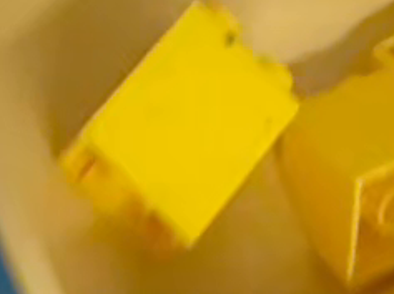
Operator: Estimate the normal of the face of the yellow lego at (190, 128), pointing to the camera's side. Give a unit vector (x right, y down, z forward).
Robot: x=0.32, y=-0.18, z=-0.93
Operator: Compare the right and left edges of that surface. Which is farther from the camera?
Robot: the right edge
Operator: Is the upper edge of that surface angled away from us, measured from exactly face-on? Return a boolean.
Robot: true
